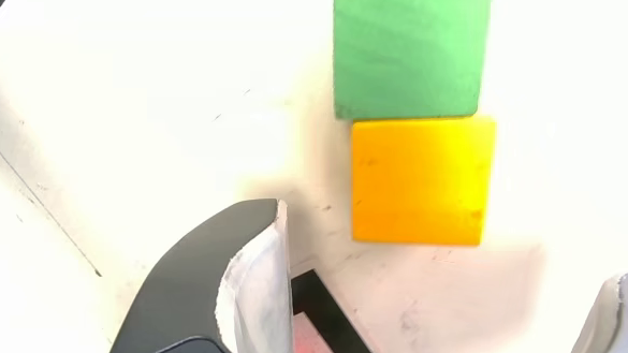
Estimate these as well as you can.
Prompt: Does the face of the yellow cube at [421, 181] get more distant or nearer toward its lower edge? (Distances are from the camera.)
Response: More distant.

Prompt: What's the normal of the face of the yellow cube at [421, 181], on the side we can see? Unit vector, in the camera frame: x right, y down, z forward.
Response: [-0.20, 0.26, -0.94]

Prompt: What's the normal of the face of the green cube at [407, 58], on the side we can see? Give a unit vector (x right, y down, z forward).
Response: [-0.21, 0.26, -0.94]

